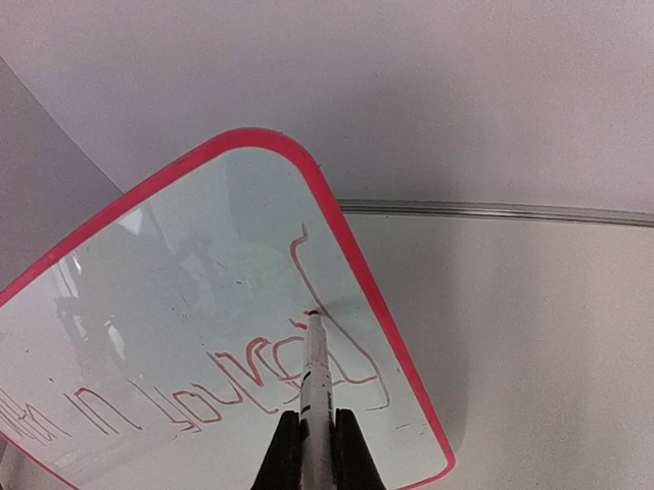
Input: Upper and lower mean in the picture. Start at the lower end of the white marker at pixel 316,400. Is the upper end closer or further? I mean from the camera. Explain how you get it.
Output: Ends: upper 316,311; lower 315,489
Axis, lower to upper (right, down, forward): [-0.02, -0.24, 0.97]
Result: further
